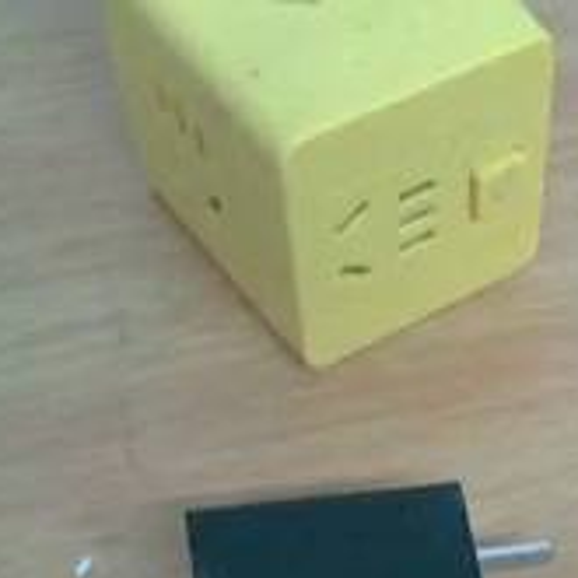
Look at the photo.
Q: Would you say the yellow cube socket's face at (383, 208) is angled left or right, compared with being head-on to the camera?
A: Right.
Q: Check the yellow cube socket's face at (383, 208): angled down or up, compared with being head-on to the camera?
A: Down.
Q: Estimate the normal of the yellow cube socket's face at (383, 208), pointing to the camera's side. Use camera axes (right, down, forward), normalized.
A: x=0.51, y=0.62, z=-0.59
